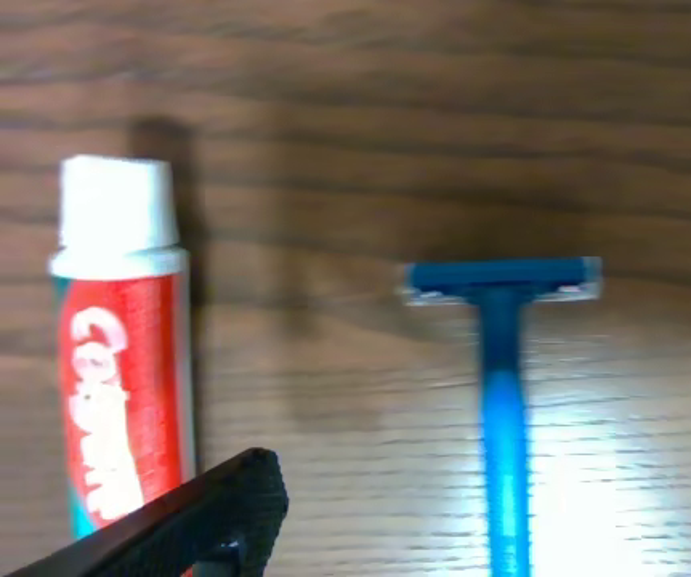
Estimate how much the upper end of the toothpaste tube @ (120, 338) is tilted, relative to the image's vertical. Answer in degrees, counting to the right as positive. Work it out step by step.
Ends: upper (107, 157); lower (135, 523)
Result: -4
